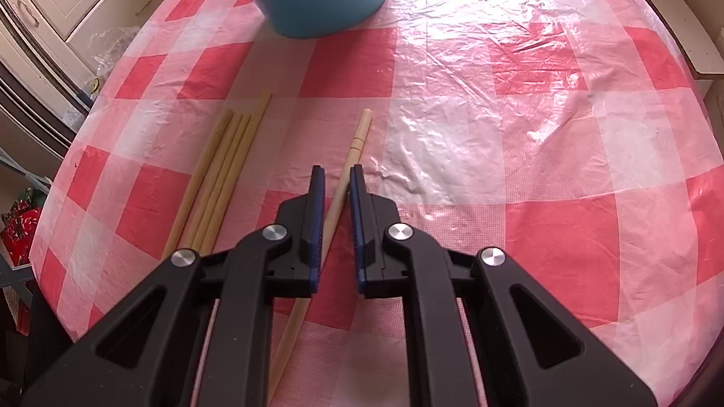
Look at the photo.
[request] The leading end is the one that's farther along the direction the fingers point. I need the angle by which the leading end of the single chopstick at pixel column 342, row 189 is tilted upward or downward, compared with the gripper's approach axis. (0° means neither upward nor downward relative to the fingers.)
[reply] upward by 41 deg
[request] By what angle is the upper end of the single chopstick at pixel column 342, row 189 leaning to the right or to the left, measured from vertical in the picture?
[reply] to the right by 18 deg
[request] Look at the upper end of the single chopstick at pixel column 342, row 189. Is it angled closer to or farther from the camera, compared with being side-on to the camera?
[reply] farther from the camera
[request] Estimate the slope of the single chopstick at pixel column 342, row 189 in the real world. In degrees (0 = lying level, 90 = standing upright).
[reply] 1 deg
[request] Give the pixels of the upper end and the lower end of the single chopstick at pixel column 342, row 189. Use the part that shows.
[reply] column 368, row 108 and column 316, row 268
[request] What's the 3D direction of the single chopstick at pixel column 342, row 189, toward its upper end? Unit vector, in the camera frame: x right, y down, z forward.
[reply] x=0.27, y=-0.93, z=0.26
